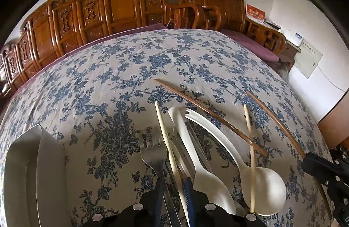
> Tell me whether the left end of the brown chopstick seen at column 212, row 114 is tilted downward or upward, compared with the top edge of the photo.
Upward.
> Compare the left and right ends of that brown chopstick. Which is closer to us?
The right end.
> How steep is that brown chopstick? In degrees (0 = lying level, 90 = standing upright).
2 degrees.
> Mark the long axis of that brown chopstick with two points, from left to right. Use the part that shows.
column 152, row 79 and column 266, row 155
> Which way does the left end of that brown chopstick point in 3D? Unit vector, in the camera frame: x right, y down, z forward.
(-0.75, -0.51, 0.42)
